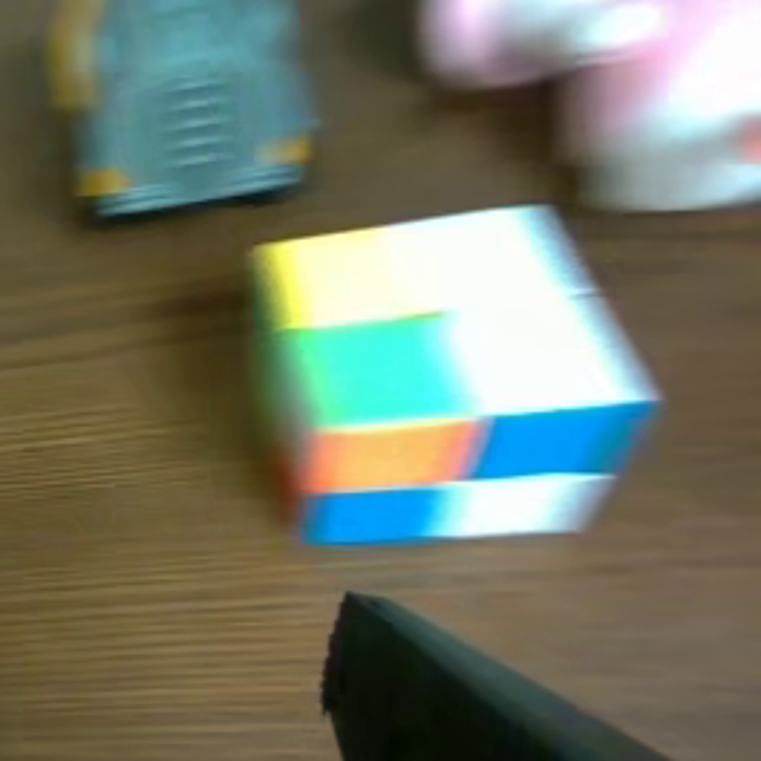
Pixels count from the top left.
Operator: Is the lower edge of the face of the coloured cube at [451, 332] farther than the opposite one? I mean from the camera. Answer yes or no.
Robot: no
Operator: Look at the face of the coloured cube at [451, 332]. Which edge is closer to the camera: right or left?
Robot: left
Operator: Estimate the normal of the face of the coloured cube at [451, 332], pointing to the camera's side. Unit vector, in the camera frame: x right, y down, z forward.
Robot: [0.12, -0.57, -0.82]
